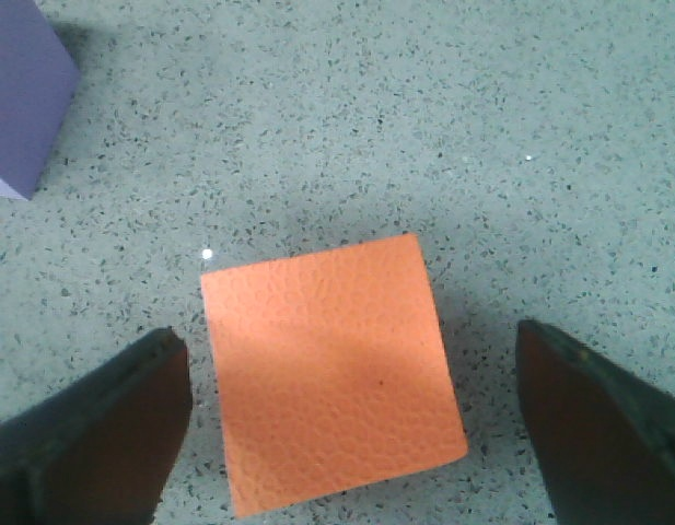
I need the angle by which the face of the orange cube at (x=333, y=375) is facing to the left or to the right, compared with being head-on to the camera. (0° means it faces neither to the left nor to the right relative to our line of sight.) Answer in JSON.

{"direction": "right", "degrees": 2}

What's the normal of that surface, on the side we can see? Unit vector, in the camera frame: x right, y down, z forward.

[0.04, -0.27, -0.96]

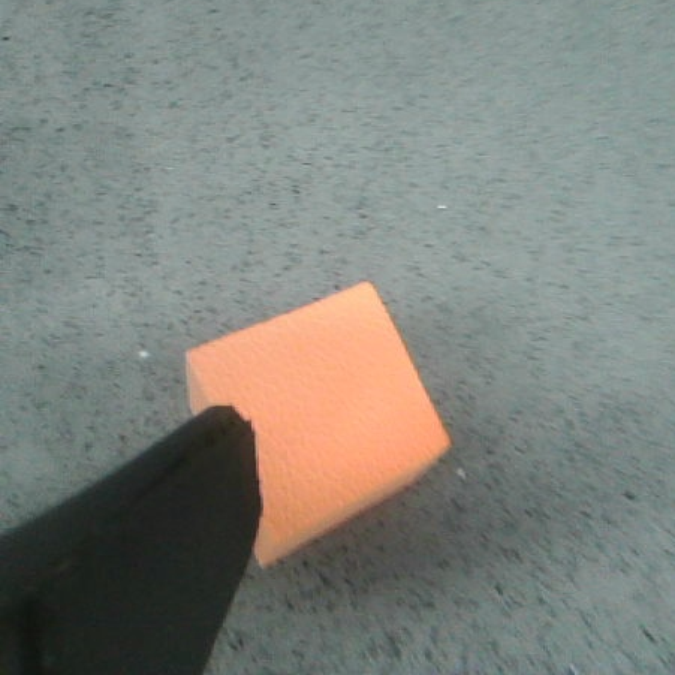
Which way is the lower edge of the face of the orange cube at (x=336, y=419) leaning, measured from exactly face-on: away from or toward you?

toward

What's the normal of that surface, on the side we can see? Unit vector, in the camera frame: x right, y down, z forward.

[0.13, -0.35, -0.93]

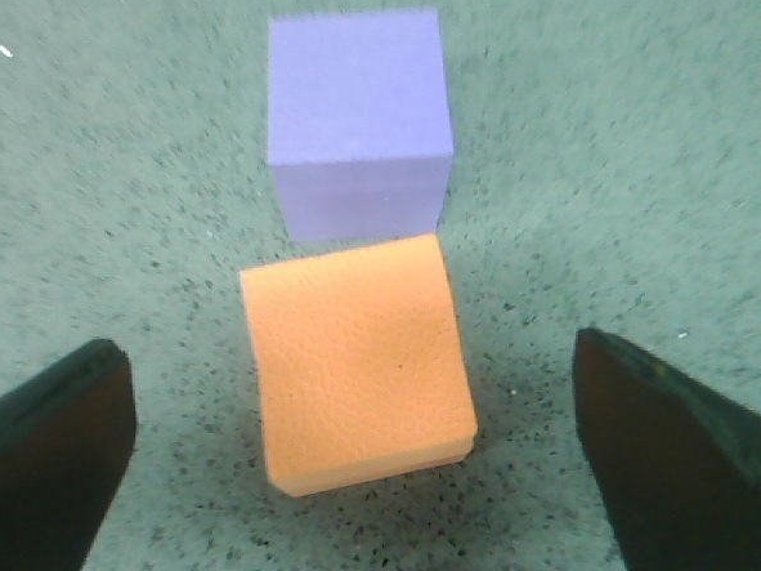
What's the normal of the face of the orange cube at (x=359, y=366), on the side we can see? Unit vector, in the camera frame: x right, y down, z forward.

[0.00, -0.34, -0.94]

